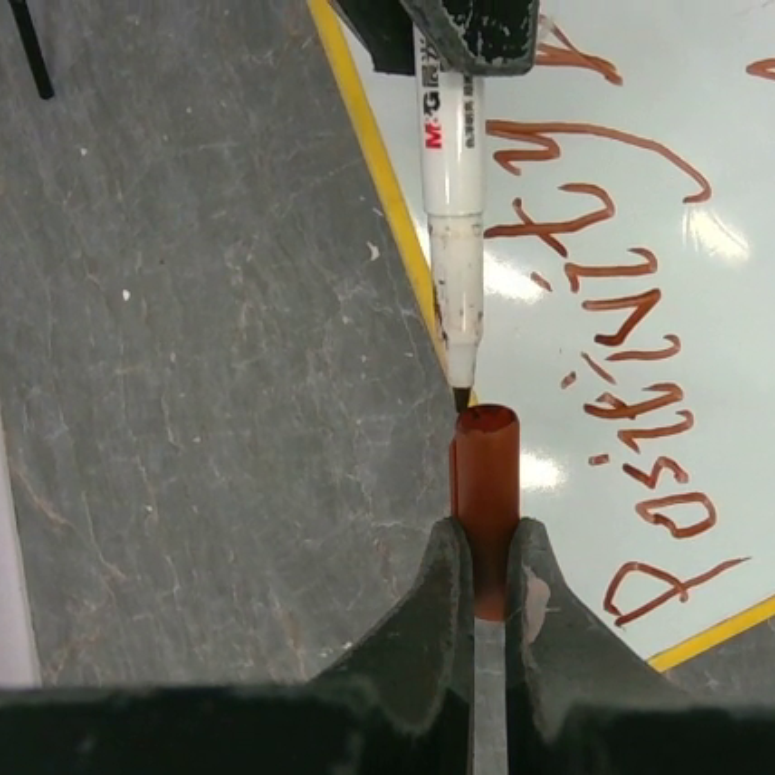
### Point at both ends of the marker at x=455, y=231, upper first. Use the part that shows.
x=447, y=32 and x=463, y=410

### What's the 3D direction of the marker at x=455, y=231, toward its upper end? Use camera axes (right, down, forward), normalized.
x=-0.08, y=-0.91, z=-0.42

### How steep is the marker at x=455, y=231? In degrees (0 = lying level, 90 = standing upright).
13°

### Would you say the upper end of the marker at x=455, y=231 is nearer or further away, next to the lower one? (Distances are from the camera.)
nearer

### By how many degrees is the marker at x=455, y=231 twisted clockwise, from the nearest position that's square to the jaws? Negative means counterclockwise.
-1

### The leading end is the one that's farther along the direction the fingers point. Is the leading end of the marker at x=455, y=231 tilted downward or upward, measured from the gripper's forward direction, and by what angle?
up by 68°

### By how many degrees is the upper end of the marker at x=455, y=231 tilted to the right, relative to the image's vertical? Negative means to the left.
-3

